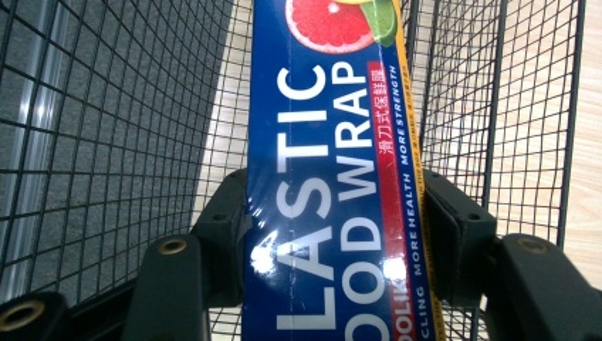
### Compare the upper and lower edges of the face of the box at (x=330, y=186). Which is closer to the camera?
The lower edge

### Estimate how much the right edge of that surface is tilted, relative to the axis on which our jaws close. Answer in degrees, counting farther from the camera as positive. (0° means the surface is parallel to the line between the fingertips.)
-4

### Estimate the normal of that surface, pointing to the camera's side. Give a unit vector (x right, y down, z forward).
(-0.06, -0.26, -0.96)

